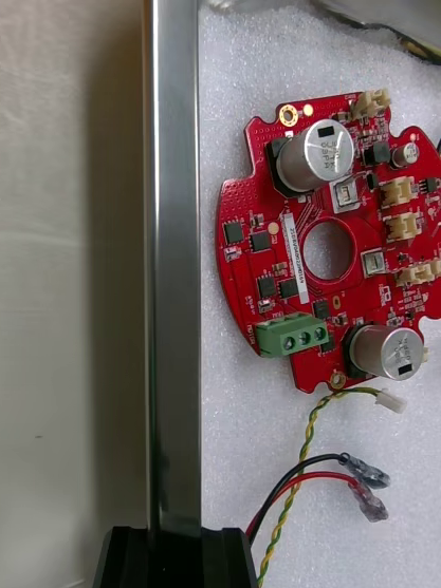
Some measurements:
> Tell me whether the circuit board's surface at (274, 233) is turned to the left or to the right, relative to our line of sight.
right
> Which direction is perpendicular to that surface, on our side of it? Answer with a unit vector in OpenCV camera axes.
(0.45, -0.03, -0.89)
